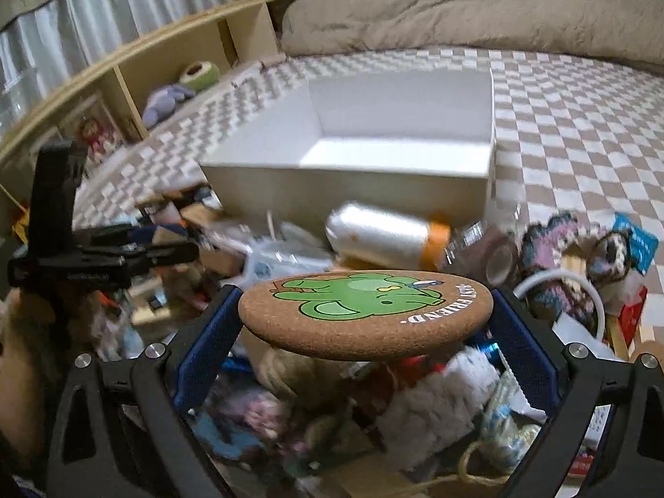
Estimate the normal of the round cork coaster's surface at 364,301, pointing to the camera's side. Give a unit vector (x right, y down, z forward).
[0.00, -0.99, -0.12]

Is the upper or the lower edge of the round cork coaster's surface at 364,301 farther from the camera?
the upper edge

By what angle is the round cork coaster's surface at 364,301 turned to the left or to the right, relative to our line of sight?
2° to the right

